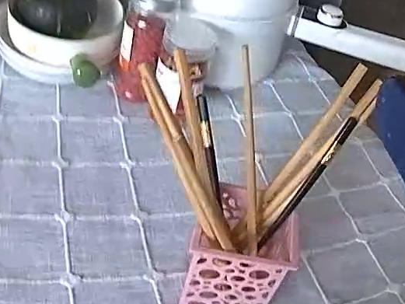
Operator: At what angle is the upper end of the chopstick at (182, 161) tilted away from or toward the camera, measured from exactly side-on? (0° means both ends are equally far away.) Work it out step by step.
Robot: Ends: upper (140, 64); lower (227, 255)
Axis, lower to upper (right, down, forward): x=-0.38, y=-0.88, z=-0.28
Result: Toward by 17°.
